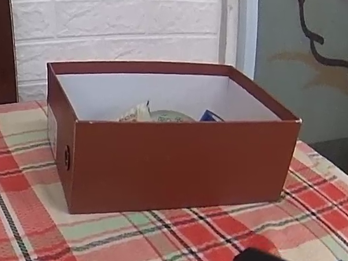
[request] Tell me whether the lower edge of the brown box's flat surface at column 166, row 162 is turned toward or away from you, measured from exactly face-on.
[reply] Away
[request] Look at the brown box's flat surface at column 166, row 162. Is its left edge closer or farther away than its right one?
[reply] Closer
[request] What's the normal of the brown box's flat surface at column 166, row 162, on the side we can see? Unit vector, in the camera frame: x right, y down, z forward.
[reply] [0.36, 0.47, -0.80]
